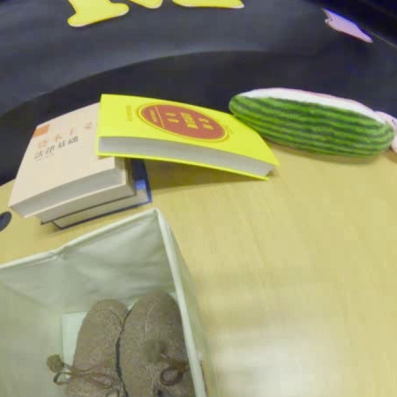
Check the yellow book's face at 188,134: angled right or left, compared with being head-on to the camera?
right
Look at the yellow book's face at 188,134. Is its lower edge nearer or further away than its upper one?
nearer
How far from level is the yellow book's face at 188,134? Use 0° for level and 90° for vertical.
30 degrees
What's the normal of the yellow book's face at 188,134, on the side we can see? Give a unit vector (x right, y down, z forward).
x=0.38, y=-0.65, z=-0.65
